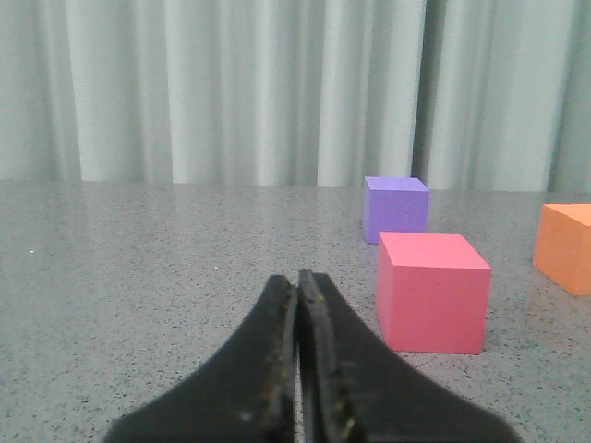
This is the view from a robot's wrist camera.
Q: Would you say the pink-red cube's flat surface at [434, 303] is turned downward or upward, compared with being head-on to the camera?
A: down
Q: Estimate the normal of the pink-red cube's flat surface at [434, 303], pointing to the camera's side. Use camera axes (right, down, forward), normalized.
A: (-0.07, 0.33, -0.94)
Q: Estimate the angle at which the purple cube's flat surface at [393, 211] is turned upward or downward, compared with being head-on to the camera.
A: down by 19°
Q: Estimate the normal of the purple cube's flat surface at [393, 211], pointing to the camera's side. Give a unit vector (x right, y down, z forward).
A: (-0.06, 0.34, -0.94)
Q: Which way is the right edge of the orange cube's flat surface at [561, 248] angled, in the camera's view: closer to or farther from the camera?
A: closer
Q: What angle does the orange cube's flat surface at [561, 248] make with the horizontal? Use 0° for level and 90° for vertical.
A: 88°
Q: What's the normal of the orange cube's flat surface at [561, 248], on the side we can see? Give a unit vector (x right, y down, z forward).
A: (-1.00, 0.04, -0.06)
